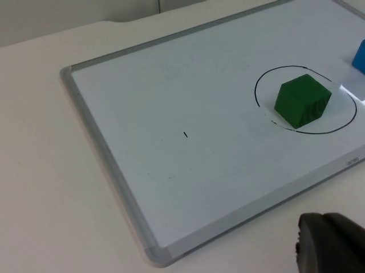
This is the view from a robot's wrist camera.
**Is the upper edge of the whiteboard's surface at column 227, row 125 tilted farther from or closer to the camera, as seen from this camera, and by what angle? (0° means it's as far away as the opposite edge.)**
43 degrees farther.

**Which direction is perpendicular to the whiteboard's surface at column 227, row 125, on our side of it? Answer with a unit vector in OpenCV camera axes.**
x=-0.03, y=-0.66, z=-0.75

